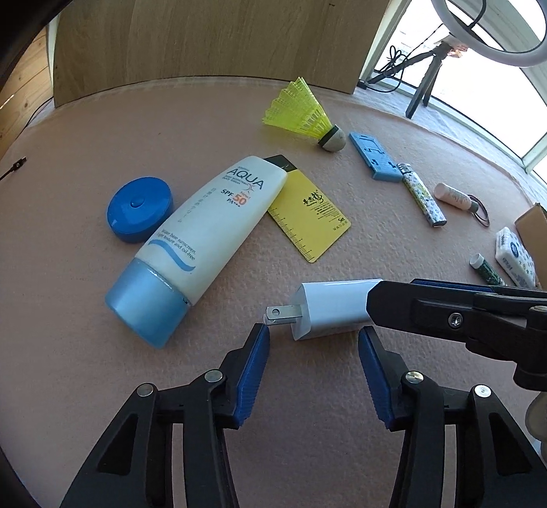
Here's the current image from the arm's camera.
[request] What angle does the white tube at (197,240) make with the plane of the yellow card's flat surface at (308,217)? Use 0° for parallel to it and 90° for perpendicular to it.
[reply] 4°.
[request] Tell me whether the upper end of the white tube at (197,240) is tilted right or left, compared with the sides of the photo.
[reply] Right.
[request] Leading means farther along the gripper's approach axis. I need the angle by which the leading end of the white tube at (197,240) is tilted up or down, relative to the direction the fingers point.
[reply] Up by 38°.
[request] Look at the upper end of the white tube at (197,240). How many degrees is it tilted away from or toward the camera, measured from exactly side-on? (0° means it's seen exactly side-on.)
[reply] Away by 29°.
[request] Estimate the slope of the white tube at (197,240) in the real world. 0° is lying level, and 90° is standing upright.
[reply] 3°.
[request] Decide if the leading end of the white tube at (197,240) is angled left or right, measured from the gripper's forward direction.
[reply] Right.
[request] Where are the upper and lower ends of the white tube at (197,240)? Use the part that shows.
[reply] (273,160) and (134,330)
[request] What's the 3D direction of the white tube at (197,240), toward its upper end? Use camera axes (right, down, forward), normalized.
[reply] x=0.45, y=-0.72, z=0.53
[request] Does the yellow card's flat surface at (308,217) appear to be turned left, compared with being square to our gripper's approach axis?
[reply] Nope.
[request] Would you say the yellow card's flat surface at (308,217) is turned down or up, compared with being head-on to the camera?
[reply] Up.
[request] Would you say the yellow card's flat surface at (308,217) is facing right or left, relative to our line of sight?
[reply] Right.
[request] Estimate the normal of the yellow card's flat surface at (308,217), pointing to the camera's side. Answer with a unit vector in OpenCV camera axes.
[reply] x=0.14, y=-0.46, z=-0.88
